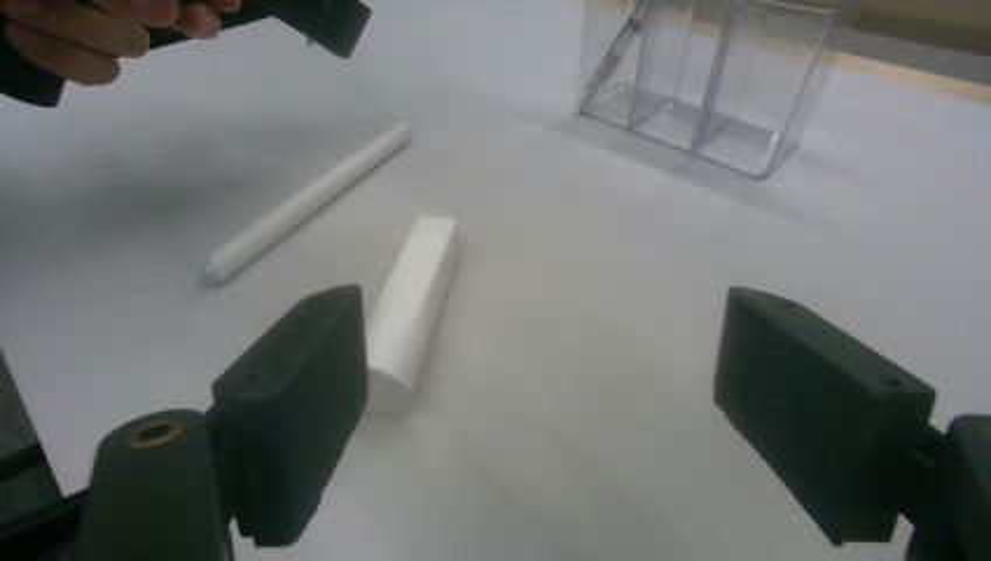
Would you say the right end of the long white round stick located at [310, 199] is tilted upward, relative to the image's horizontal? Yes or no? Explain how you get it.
Ends: right [409, 128]; left [204, 276]
Result: Yes.
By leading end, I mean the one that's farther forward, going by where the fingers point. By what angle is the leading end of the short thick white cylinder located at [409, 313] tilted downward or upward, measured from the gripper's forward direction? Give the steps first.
Ends: upper [441, 216]; lower [376, 414]
Axis, lower to upper (right, down, forward): (0.11, -0.67, 0.73)
Fingers: (-0.01, -0.31, 0.95)
Result: Upward by 25 degrees.
